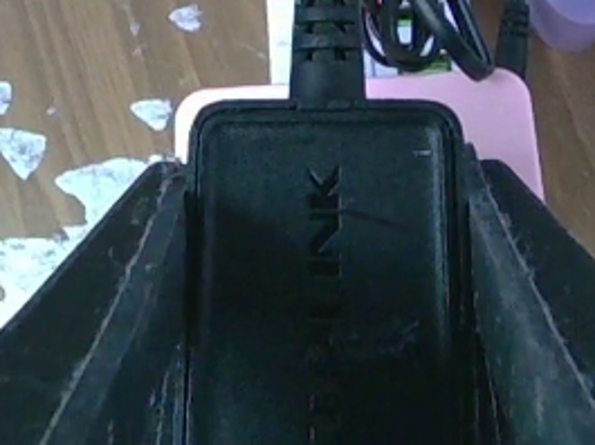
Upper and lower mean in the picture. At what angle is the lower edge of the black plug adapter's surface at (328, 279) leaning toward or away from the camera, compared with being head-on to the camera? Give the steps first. Normal (right, down, forward): [-0.13, 0.06, -0.99]
Result: 7° away from the camera
